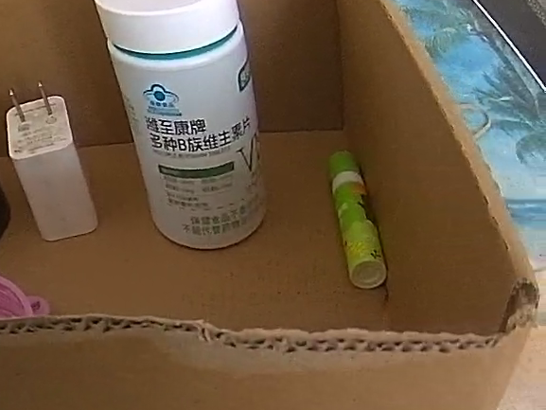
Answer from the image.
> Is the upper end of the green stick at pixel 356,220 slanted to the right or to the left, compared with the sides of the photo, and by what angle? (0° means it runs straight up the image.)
to the left by 13°
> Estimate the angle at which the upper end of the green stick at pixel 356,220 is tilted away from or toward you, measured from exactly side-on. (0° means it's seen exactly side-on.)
away from me by 45°
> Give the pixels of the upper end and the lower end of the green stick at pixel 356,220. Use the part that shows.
338,151 and 370,289
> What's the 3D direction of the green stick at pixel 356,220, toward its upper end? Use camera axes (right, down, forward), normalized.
[-0.08, -0.68, 0.73]
